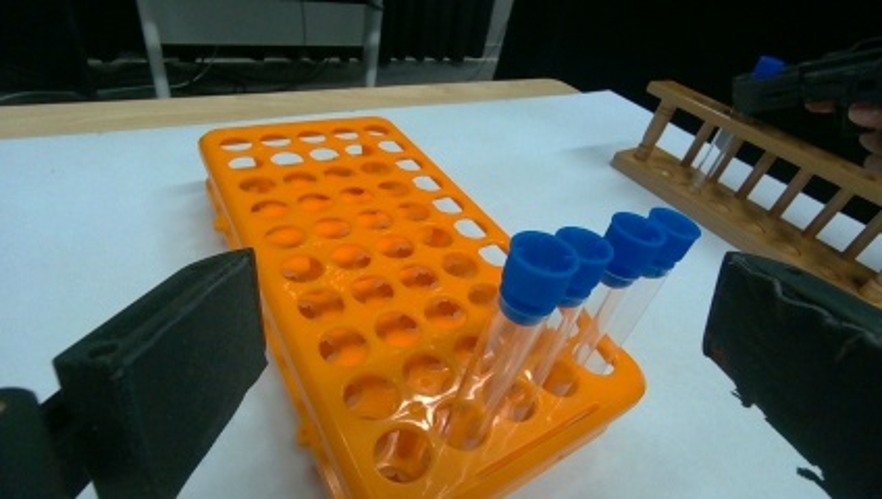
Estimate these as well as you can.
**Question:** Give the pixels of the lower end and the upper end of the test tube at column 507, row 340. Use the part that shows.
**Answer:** column 457, row 448 and column 555, row 237

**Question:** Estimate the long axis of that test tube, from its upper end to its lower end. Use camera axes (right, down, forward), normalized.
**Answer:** x=-0.17, y=0.71, z=0.68

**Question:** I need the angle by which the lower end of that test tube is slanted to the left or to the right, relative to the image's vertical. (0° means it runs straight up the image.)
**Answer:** 25 degrees left.

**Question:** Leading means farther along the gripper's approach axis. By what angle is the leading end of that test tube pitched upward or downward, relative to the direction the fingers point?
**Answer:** 64 degrees down.

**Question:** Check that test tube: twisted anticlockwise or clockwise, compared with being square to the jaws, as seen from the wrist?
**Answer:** Clockwise.

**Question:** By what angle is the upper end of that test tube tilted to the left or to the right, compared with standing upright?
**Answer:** 1 degree right.

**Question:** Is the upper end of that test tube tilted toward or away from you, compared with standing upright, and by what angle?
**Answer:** 4 degrees toward.

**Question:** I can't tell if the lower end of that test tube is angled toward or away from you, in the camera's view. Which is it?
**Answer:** Away.

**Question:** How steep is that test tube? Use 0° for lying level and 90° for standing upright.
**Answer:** 86 degrees.

